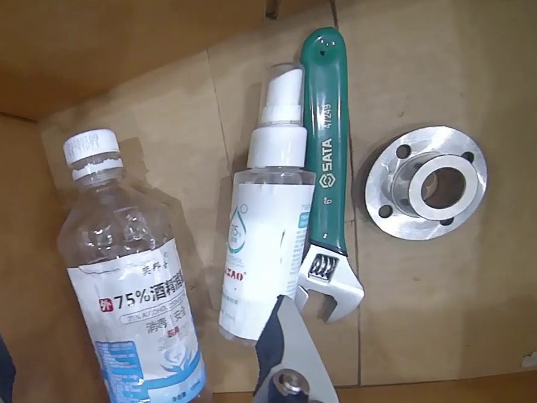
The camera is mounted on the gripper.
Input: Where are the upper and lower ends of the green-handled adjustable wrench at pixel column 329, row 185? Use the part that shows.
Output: column 324, row 27 and column 326, row 321
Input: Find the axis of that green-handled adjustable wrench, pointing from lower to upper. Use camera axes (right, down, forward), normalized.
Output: x=-0.08, y=-0.99, z=-0.07
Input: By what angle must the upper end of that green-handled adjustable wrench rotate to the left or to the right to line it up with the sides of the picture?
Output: turn it 1° right
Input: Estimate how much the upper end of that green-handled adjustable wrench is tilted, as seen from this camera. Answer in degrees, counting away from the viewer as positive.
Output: -3
